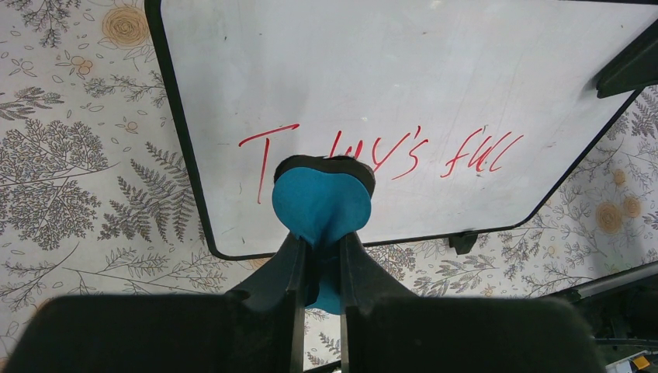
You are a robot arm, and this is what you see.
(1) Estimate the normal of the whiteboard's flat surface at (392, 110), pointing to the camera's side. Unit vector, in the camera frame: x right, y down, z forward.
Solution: [0.20, 0.72, -0.67]
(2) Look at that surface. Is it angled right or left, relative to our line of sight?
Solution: Right
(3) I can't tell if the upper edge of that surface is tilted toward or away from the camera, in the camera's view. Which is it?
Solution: Toward
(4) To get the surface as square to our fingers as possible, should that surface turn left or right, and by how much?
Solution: Turn it 12° left
